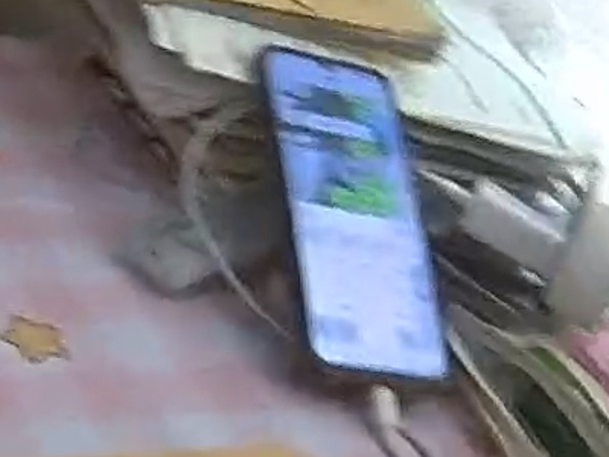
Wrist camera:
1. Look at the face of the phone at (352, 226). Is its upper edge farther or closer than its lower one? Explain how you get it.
Normal (right, down, forward): x=0.49, y=-0.48, z=-0.73
Result: Farther
